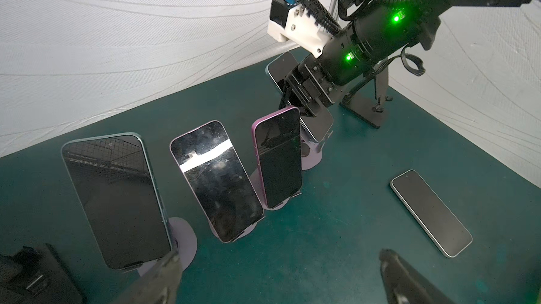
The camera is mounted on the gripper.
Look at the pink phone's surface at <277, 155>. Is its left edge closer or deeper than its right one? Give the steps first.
Normal (right, down, forward): [0.53, 0.45, -0.72]
Result: closer
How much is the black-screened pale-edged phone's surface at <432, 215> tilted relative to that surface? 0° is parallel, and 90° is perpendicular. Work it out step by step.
Normal (right, down, forward): [0.07, -0.55, -0.83]
Other normal: [0.53, 0.45, -0.72]
Result: 67°
